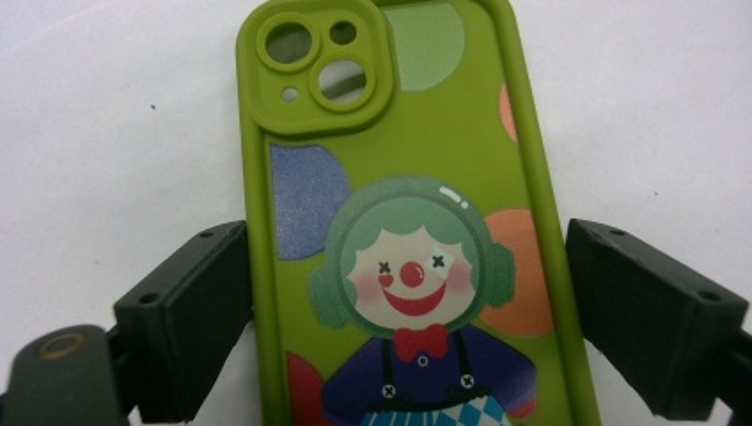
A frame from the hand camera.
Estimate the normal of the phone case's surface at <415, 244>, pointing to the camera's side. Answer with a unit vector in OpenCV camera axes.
(-0.02, -0.16, -0.99)

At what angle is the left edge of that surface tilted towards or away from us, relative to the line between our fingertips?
Away by 1°.

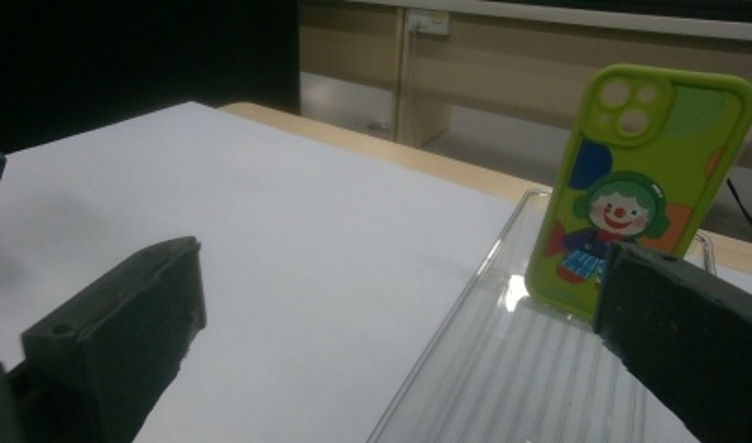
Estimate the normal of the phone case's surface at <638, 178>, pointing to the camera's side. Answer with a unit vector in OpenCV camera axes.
(-0.49, 0.29, -0.82)

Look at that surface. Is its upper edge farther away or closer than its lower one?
Closer.

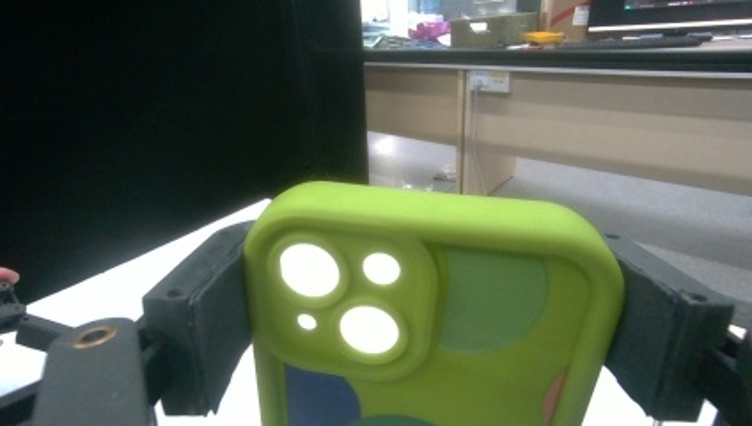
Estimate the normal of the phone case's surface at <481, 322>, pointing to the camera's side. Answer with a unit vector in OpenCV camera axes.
(-0.12, 0.29, -0.95)

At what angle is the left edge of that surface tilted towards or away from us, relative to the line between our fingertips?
Away by 7°.

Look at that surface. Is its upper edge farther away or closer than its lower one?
Closer.

